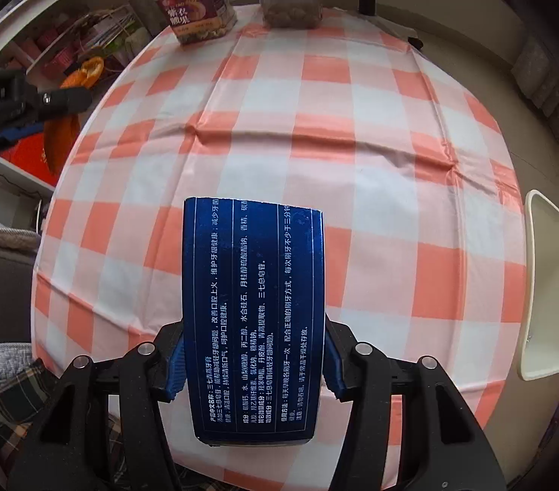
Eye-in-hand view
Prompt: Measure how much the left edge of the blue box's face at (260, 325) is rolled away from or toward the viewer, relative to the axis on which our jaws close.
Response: Toward the viewer by 4 deg.

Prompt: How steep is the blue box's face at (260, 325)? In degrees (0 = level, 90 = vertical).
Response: 16 deg.

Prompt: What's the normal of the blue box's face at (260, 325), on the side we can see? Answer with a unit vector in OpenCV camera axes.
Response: [0.16, -0.16, -0.97]

